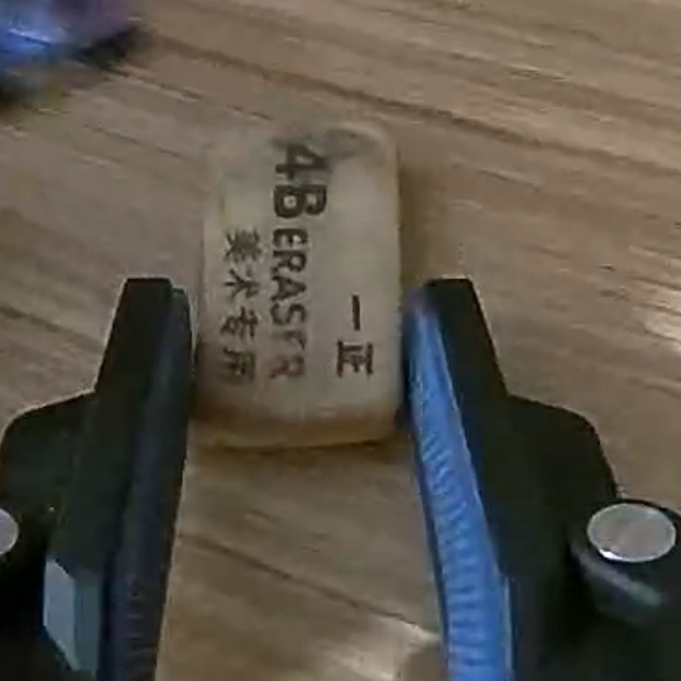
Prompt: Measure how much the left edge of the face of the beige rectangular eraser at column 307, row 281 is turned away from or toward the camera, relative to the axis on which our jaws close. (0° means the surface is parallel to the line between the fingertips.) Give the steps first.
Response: Normal (right, down, forward): [-0.06, -0.31, -0.95]
Line between the fingertips: [1.00, 0.00, 0.05]
Result: 6° away.

